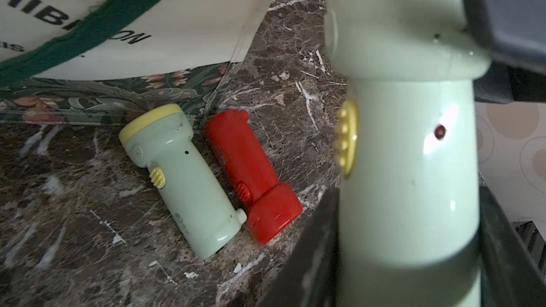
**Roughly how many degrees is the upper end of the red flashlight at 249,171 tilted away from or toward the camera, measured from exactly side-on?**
Away by 13°.

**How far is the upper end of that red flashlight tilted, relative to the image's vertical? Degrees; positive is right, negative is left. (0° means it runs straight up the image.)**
-28

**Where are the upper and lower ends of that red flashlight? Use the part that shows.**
218,114 and 281,230

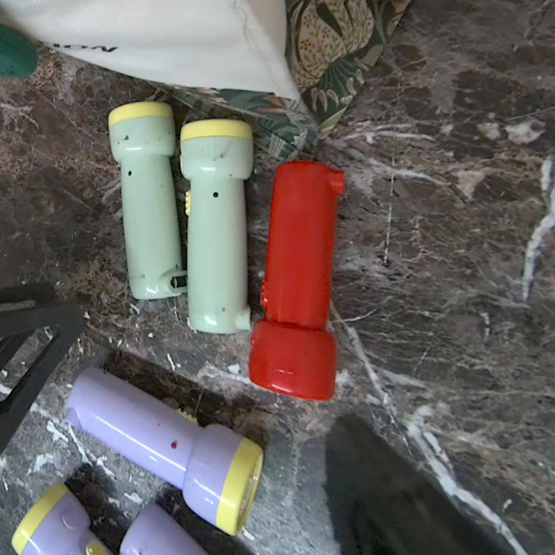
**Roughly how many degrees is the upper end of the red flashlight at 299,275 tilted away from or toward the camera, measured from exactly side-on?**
Away by 4°.

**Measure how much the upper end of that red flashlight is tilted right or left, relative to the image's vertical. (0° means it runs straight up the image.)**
Right by 3°.

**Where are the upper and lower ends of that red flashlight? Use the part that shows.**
305,161 and 292,396

